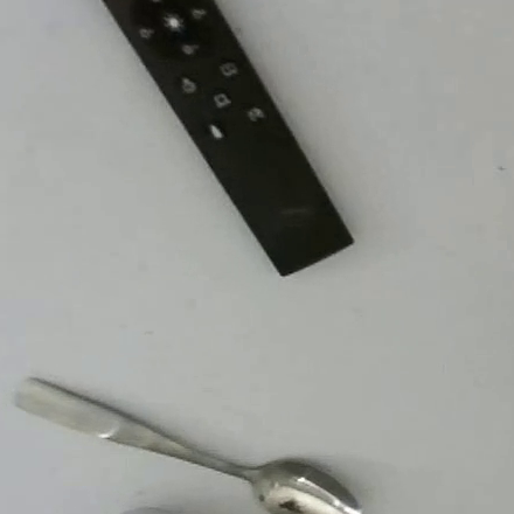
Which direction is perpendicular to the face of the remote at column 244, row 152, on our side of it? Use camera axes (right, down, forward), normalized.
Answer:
x=0.09, y=0.14, z=-0.99
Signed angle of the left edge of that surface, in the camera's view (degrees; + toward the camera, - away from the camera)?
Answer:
5
